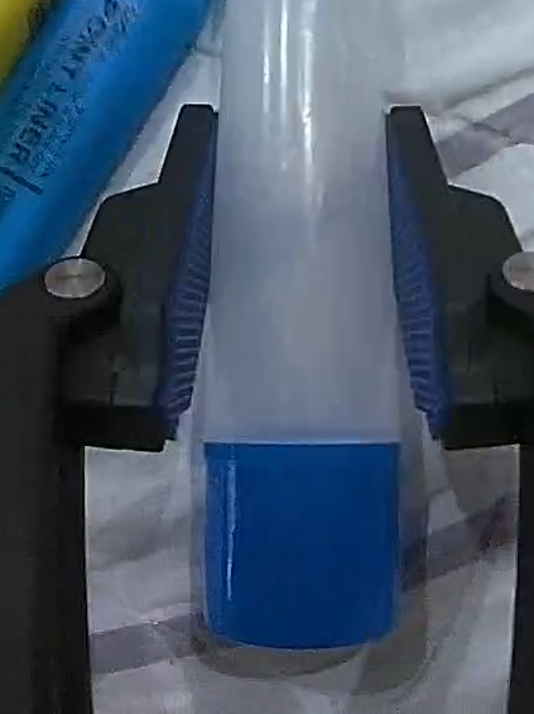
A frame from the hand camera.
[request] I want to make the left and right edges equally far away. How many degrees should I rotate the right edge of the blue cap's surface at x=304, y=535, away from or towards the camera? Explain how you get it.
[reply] Normal (right, down, forward): x=-0.07, y=-0.22, z=-0.97
Result: Turn it away from the camera by 2°.
